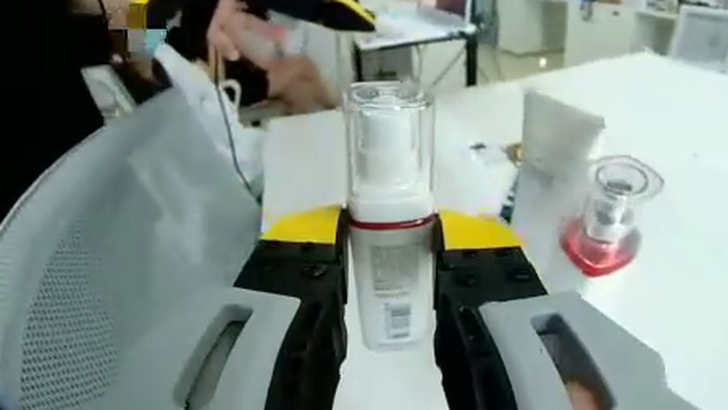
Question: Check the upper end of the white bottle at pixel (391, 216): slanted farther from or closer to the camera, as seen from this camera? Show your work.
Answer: Ends: upper (383, 82); lower (400, 348)
Axis, lower to upper (right, down, forward): (-0.07, -0.89, -0.46)
Result: Closer to the camera

